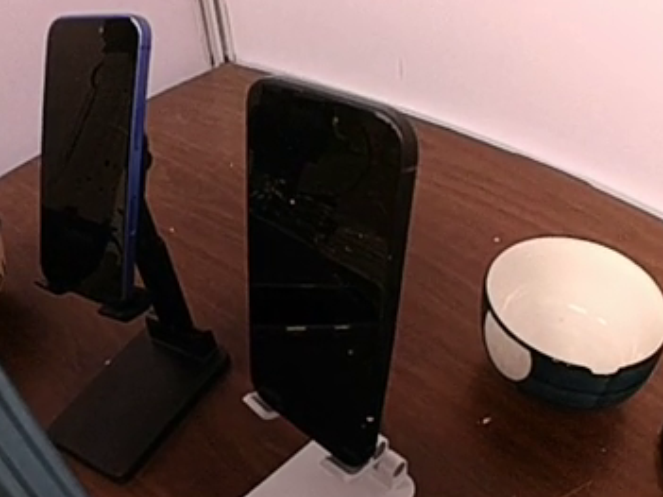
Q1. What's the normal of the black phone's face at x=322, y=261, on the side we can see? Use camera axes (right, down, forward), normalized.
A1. x=-0.68, y=0.30, z=-0.67

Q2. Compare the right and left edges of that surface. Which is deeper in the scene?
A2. Left.

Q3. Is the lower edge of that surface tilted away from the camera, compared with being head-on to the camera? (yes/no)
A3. Yes.

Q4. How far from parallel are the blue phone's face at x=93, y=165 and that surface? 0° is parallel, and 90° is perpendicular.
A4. 17 degrees.

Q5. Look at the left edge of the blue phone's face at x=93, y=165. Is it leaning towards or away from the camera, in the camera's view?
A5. Away.

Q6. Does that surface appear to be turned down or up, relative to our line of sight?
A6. Down.

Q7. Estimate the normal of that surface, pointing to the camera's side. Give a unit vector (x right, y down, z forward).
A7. x=-0.48, y=0.18, z=-0.86

